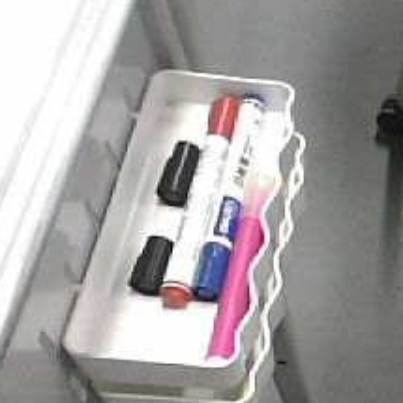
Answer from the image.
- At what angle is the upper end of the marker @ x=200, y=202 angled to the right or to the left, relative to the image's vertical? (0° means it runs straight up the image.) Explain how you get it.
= Ends: upper x=230, y=95; lower x=170, y=307
Result: To the right by 16°.
